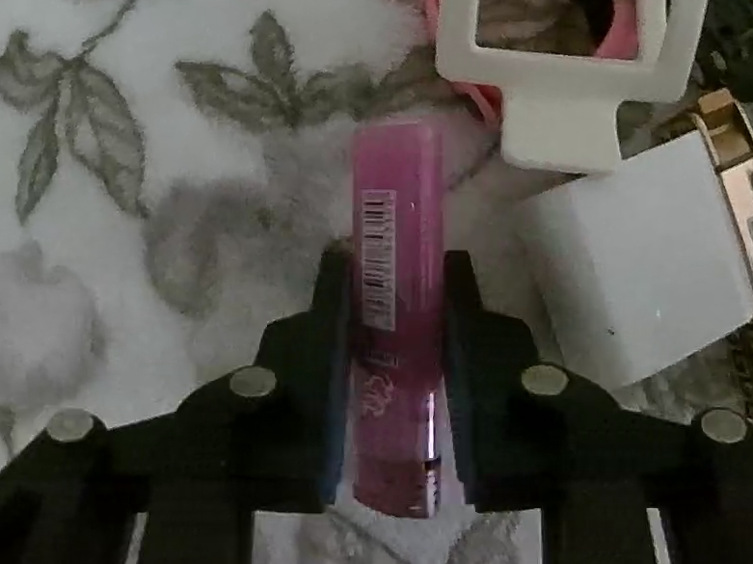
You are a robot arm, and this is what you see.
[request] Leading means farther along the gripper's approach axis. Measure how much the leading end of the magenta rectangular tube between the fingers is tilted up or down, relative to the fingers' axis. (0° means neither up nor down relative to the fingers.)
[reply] up by 65 deg
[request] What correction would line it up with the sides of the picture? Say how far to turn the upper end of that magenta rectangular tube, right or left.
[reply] turn it left by 1 deg
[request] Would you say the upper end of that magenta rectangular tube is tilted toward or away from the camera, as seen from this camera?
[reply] toward the camera
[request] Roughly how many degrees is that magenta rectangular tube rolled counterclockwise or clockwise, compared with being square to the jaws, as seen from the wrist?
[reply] 0 deg
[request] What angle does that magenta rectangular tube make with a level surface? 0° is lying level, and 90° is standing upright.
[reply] 5 deg
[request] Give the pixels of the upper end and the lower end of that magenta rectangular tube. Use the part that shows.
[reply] (398, 121) and (393, 517)
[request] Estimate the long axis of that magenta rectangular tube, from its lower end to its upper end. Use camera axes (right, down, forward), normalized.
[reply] x=0.01, y=-0.99, z=-0.10
